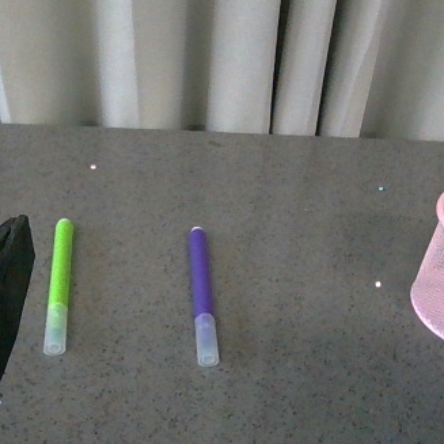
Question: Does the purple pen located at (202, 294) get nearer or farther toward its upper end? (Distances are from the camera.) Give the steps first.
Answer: Ends: upper (196, 227); lower (208, 366)
Axis, lower to upper (right, down, forward): (-0.09, -0.67, 0.74)
Result: Farther.

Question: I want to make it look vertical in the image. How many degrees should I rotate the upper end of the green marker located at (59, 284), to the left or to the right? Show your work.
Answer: Ends: upper (64, 219); lower (54, 355)
Result: Turn it 4° left.

